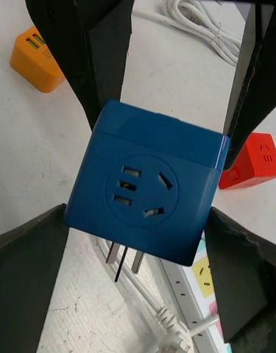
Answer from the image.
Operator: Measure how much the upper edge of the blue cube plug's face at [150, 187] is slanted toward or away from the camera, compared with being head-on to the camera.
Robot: 3 deg away from the camera
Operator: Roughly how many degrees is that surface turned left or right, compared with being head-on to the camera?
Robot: 0 deg
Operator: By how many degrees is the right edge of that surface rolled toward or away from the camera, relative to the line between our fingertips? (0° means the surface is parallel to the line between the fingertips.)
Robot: 1 deg toward the camera
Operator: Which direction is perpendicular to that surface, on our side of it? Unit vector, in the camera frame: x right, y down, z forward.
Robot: x=-0.05, y=-0.09, z=-0.99
